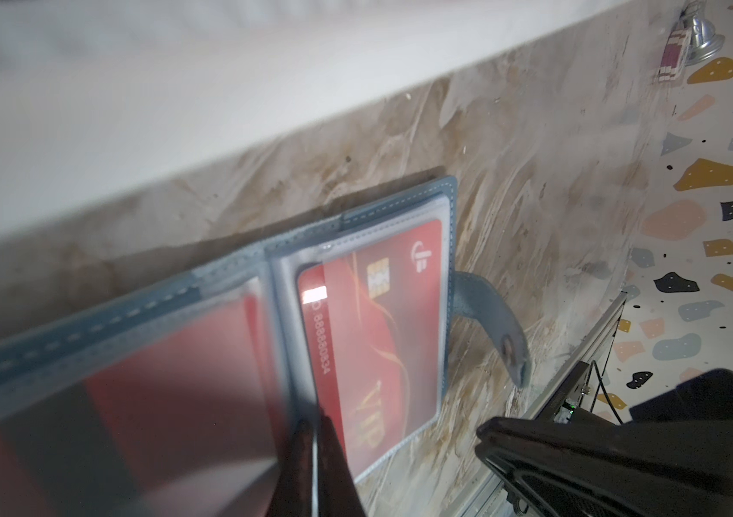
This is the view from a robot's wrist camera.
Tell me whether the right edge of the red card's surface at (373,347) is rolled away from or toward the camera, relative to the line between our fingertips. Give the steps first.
Normal (right, down, forward): [0.67, 0.24, -0.70]
Line between the fingertips: [0.98, 0.00, 0.19]
Result: away
